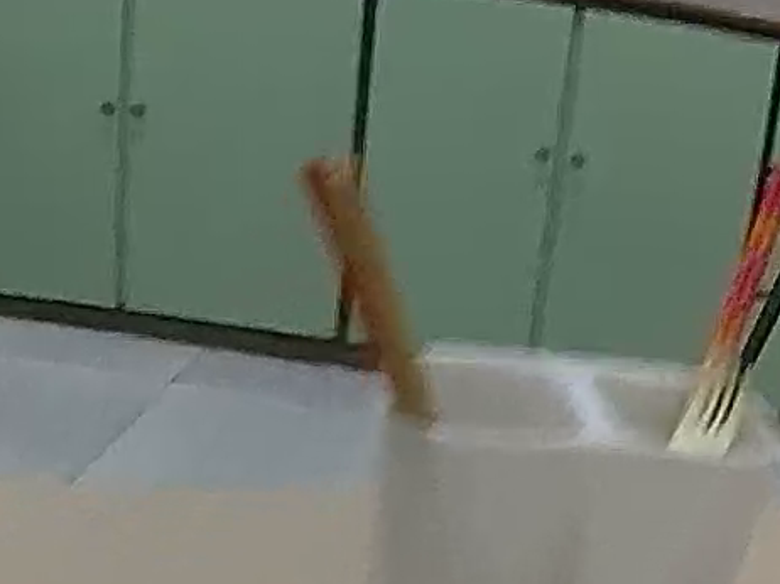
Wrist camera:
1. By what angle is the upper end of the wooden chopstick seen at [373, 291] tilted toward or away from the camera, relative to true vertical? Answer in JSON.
{"direction": "toward", "degrees": 21}
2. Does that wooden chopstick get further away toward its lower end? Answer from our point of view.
Yes.
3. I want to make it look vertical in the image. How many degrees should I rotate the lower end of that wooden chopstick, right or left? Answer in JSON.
{"turn": "left", "degrees": 22}
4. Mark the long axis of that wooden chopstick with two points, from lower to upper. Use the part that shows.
[426, 426] and [319, 157]
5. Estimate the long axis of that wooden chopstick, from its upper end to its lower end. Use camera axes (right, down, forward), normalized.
[0.29, 0.76, 0.58]
